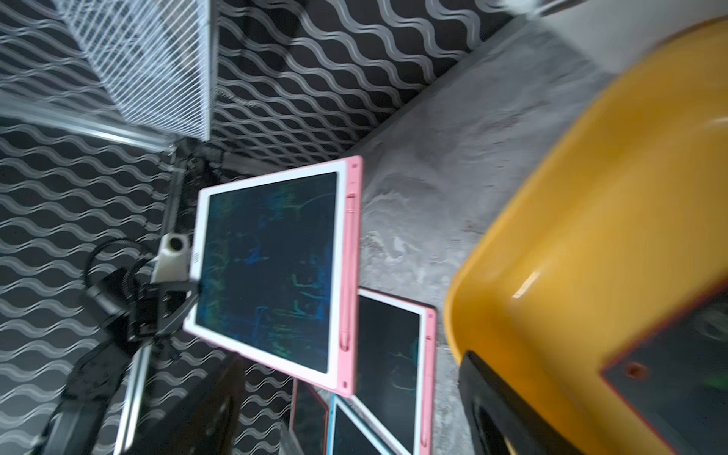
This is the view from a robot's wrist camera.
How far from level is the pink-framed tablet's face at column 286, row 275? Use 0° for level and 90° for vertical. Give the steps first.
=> Normal (right, down, forward): [-0.54, -0.14, -0.83]
Up: [-0.86, -0.16, -0.49]
Result: 27°
